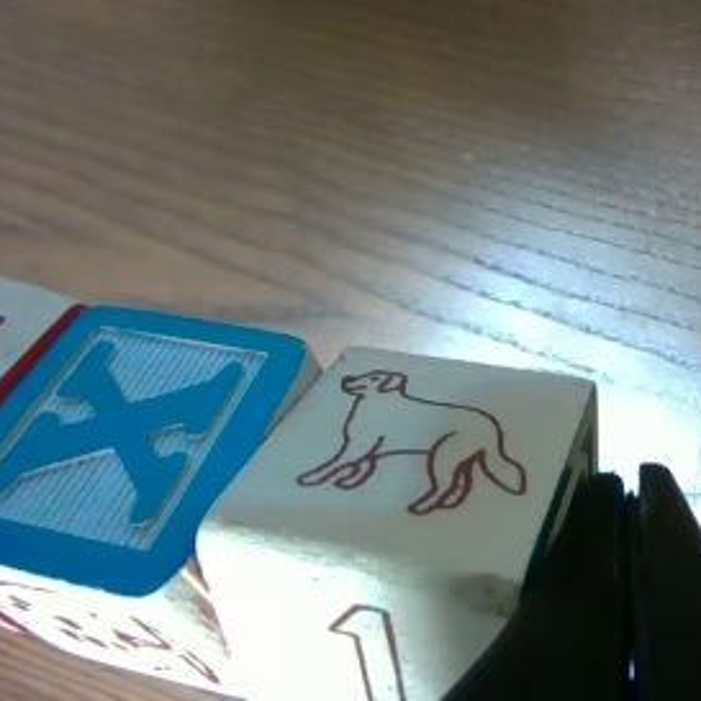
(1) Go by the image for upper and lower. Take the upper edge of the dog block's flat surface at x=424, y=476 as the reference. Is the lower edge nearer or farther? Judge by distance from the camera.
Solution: Nearer
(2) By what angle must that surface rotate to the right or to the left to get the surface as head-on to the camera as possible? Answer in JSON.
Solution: {"turn": "right", "degrees": 10}
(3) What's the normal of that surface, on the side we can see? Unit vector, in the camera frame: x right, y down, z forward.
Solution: [-0.15, -0.79, -0.59]
